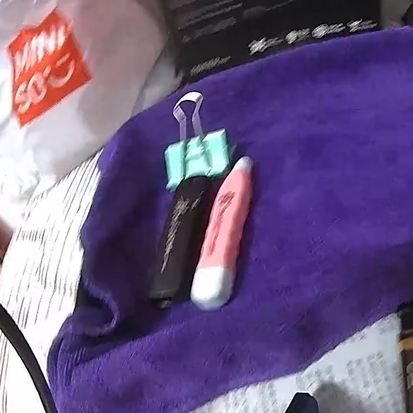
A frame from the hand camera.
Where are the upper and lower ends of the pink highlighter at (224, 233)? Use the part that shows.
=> (247, 157) and (207, 310)
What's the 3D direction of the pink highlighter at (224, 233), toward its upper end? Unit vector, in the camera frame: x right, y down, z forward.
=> (0.24, -0.72, 0.65)
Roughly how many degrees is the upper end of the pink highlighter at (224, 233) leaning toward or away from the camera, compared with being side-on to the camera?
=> 40° away from the camera
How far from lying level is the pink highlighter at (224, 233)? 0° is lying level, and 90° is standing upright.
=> 2°
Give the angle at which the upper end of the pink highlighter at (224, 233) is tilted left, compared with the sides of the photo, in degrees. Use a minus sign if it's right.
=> -15
